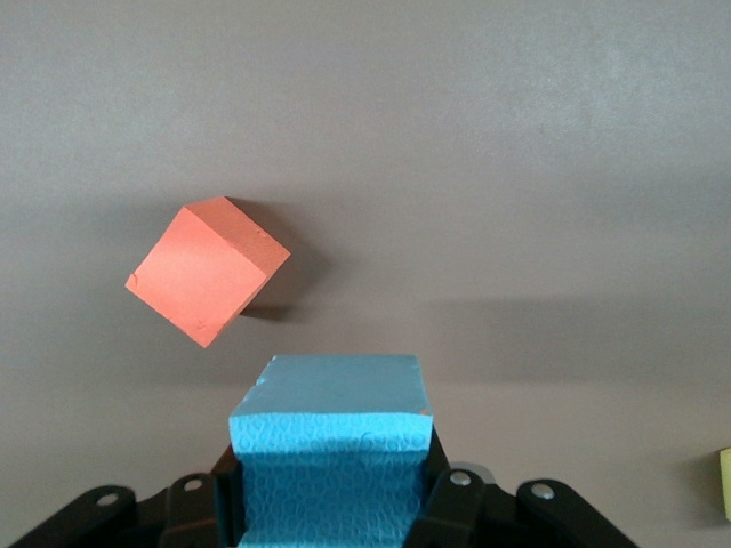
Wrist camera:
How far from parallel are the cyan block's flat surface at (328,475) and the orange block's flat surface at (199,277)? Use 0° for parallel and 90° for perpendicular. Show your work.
Normal (right, down, forward): x=-0.03, y=0.11, z=-0.99
Other normal: x=-0.08, y=0.26, z=-0.96
Result: 10°
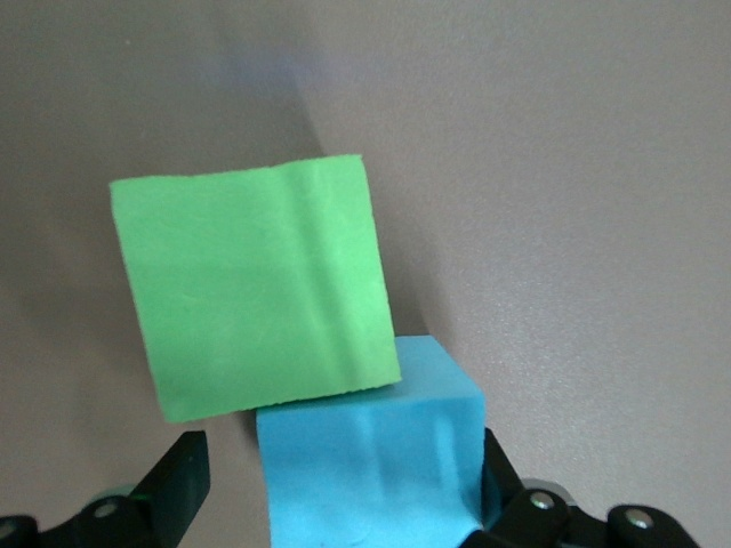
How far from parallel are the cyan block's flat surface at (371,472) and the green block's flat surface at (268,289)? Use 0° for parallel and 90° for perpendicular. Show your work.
Normal (right, down, forward): x=0.11, y=0.14, z=-0.98
Other normal: x=0.08, y=0.12, z=-0.99
Result: 3°
